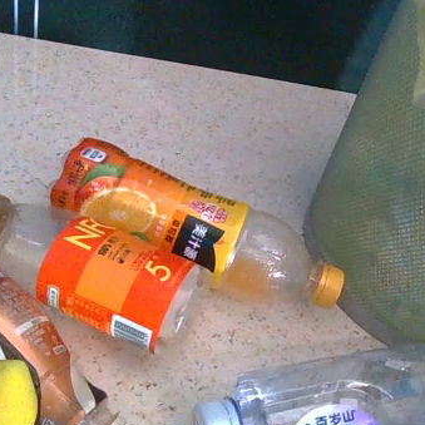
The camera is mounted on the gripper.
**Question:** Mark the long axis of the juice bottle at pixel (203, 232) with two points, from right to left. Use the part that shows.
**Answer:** (337, 298) and (64, 161)

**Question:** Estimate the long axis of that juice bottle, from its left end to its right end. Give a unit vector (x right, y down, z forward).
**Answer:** (0.89, 0.46, 0.03)

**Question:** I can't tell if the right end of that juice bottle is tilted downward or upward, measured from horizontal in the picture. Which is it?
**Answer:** Down

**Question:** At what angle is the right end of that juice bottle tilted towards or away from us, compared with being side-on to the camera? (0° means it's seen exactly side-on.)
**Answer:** Away by 2°

